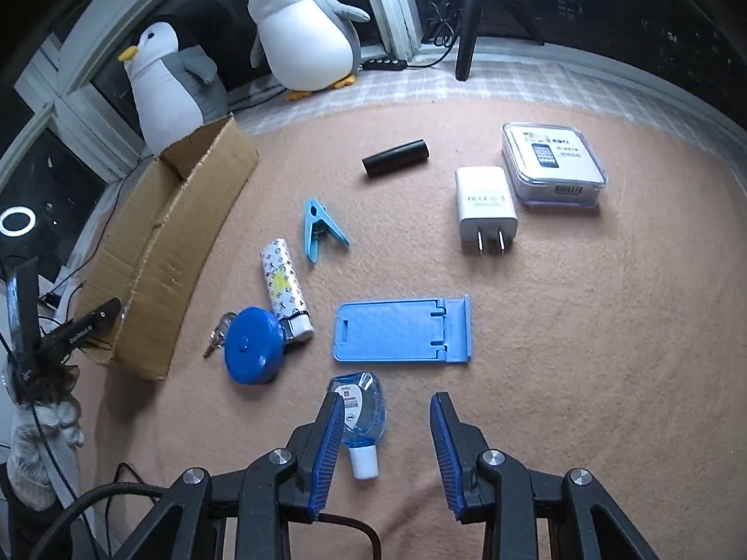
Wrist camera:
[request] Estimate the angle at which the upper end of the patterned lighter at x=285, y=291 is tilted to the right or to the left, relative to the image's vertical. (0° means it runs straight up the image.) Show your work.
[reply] Ends: upper x=273, y=239; lower x=299, y=343
Result: Left by 14 degrees
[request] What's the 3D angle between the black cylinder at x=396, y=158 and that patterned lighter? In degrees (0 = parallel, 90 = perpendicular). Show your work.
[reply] Ends: right x=427, y=148; left x=365, y=170
Axis, left to right (right, down, forward): x=0.92, y=-0.38, z=-0.11
Other ends: upper x=273, y=239; lower x=299, y=343
Other axis, lower to upper: x=-0.36, y=-0.78, z=0.51
Result: 85 degrees
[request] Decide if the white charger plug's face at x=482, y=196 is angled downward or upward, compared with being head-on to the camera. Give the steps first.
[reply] Normal (right, down, forward): x=-0.27, y=-0.47, z=-0.84
Result: Up
